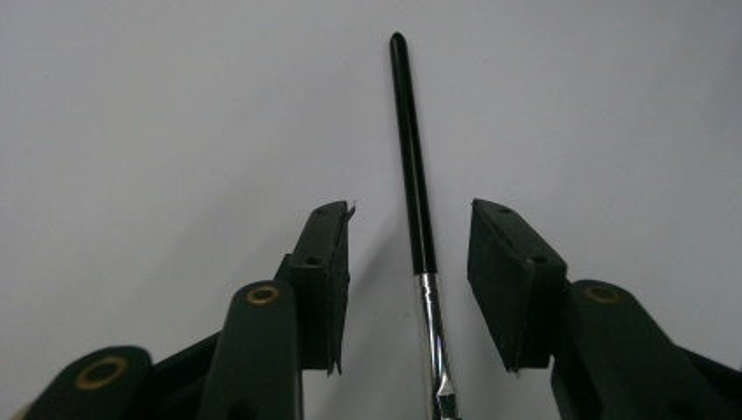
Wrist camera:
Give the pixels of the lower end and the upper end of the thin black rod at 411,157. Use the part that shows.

425,273 and 396,33

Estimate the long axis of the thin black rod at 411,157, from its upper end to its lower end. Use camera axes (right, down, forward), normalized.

x=0.07, y=0.92, z=-0.38

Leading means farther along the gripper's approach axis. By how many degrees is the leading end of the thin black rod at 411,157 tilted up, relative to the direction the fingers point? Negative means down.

50

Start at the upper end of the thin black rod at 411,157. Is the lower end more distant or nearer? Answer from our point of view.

nearer

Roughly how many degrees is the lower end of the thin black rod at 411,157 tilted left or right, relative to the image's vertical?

7 deg right

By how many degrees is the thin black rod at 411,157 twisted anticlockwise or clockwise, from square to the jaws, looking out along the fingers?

5 deg anticlockwise

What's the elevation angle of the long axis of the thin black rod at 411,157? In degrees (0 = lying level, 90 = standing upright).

0 deg

